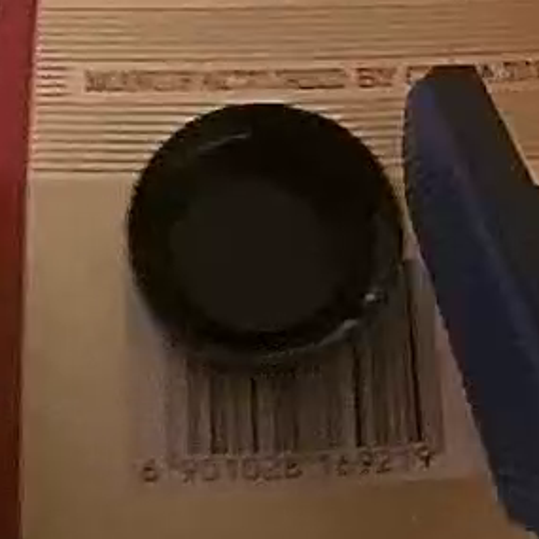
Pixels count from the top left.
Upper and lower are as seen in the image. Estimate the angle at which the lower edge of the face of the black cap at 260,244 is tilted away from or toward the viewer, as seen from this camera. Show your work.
Normal (right, down, forward): (0.08, -0.06, -0.99)
Result: 5 degrees toward

